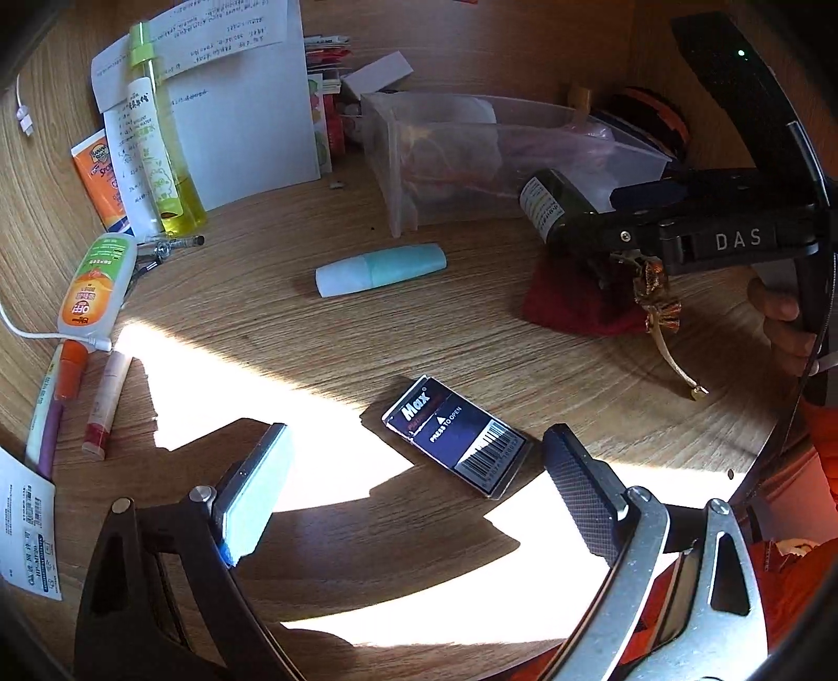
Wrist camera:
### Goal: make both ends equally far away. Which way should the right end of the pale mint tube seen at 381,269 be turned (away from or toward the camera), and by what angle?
Turn it toward the camera by 15 degrees.

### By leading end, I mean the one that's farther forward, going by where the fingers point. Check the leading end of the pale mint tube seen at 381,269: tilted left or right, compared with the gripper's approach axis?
Right.

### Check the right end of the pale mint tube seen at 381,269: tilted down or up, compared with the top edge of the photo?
Up.

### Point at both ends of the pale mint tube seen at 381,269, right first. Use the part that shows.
445,254 and 317,285

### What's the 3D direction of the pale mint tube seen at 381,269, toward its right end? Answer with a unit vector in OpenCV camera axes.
[0.91, -0.28, 0.30]

